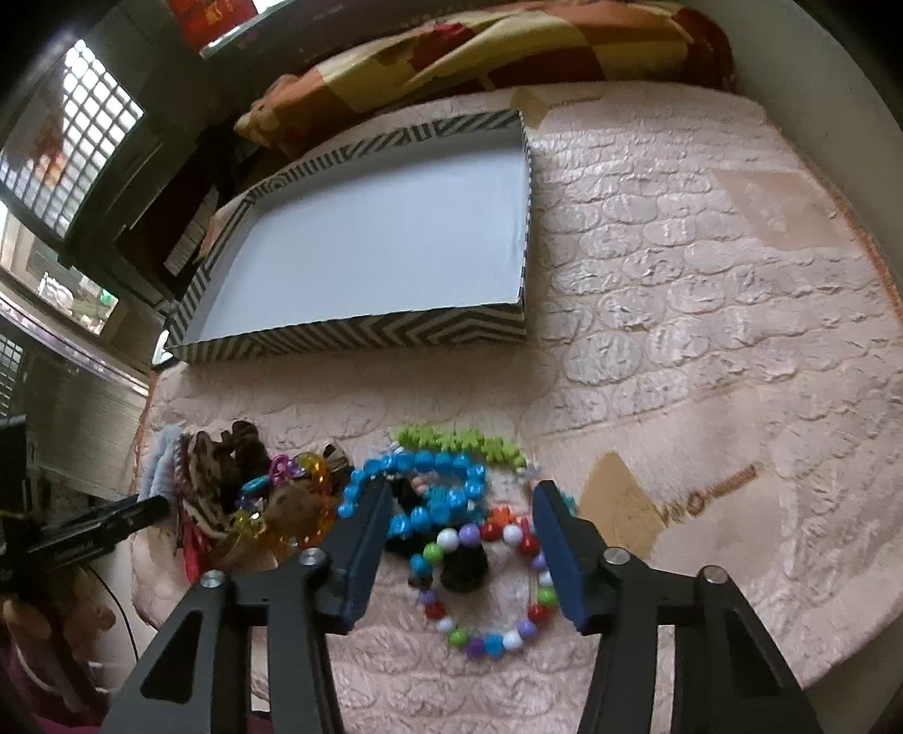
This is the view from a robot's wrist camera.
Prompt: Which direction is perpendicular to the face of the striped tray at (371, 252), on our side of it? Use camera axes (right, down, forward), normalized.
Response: x=-0.28, y=-0.40, z=-0.87

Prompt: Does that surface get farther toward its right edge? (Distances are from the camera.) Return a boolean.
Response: false

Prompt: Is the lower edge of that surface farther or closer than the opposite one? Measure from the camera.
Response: closer

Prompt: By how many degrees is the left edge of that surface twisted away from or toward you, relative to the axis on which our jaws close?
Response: 16° away from me

